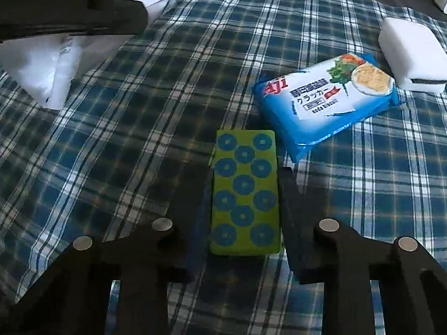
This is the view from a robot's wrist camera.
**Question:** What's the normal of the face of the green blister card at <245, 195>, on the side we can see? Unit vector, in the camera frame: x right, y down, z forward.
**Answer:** x=-0.09, y=-0.37, z=-0.93

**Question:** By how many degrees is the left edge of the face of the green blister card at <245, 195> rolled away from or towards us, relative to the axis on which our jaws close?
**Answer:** Away from us by 2°

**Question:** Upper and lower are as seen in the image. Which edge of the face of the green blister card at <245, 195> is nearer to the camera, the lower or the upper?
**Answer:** The lower edge

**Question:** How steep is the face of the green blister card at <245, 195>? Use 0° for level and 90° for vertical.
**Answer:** 5°

